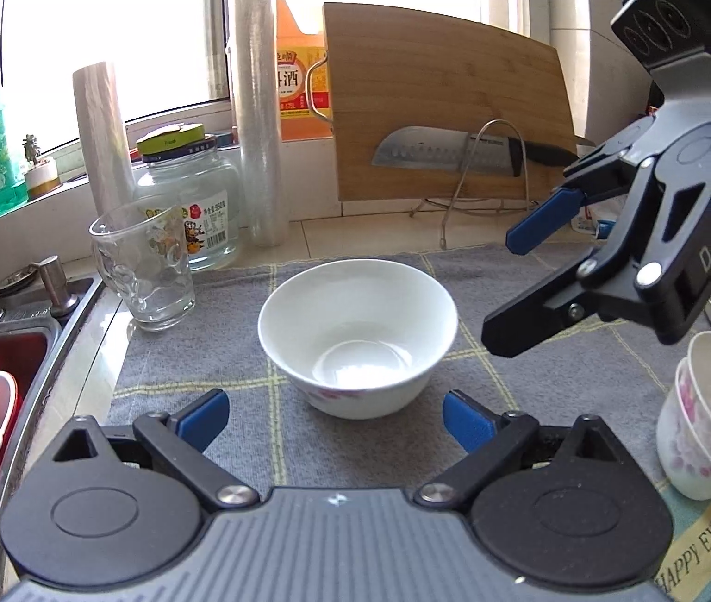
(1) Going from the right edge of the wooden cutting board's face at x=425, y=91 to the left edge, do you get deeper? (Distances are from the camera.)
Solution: Nope.
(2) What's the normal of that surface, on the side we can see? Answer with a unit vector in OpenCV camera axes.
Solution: [0.20, 0.20, -0.96]
